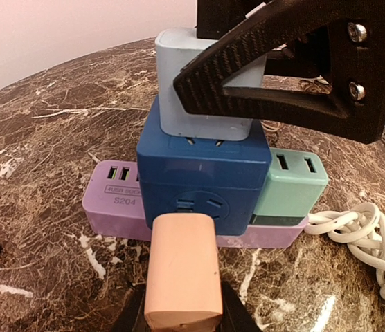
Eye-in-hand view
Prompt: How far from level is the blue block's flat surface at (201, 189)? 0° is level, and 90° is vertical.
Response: 85°

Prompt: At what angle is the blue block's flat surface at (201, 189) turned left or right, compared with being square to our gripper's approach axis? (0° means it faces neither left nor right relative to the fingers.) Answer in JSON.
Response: {"direction": "left", "degrees": 6}

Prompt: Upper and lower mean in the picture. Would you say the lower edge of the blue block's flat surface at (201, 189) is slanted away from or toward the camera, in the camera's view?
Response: Away

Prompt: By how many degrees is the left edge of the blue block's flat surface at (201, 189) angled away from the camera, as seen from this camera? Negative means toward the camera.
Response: 2

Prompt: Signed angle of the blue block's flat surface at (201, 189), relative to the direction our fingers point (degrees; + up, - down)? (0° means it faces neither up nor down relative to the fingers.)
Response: -16

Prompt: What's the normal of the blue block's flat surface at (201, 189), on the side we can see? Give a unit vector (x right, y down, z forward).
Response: (-0.05, 0.64, -0.77)

